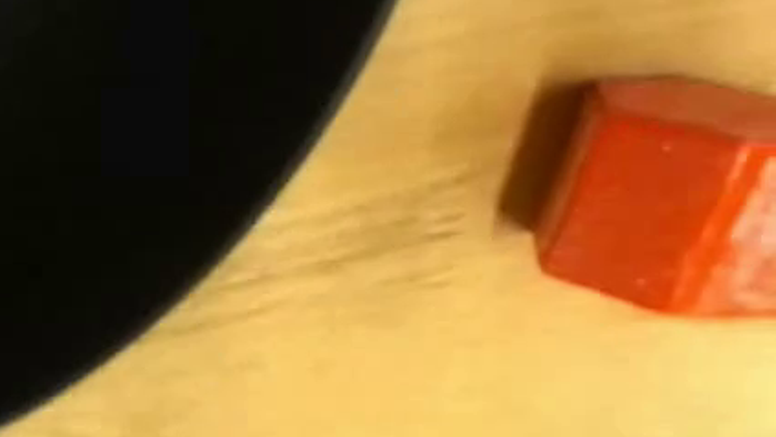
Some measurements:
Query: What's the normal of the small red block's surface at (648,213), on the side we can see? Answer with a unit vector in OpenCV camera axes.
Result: [-0.54, 0.19, -0.82]
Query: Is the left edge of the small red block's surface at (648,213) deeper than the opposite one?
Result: yes
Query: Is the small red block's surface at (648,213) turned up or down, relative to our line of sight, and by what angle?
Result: 12° down
